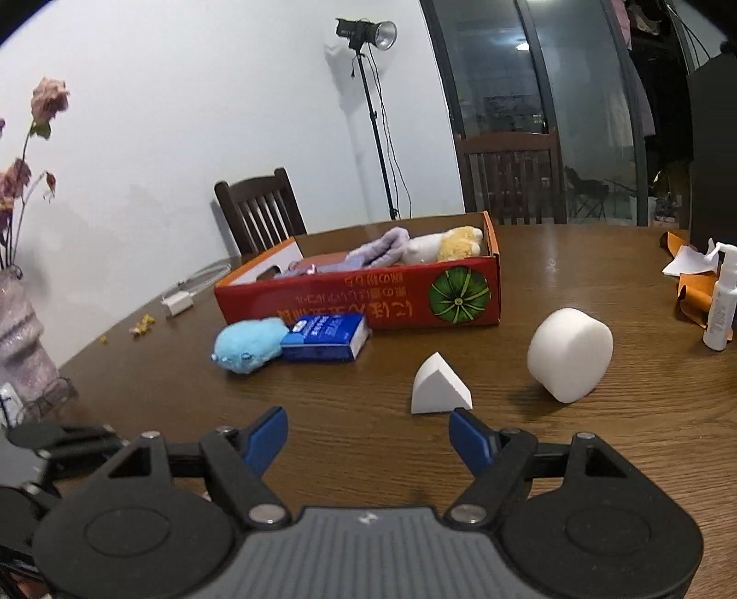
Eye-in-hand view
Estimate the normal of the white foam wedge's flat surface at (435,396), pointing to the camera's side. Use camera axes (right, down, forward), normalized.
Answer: x=-0.17, y=0.41, z=-0.90
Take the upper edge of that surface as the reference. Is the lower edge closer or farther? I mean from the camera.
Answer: Farther.
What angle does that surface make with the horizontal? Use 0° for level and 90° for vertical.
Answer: 89°.
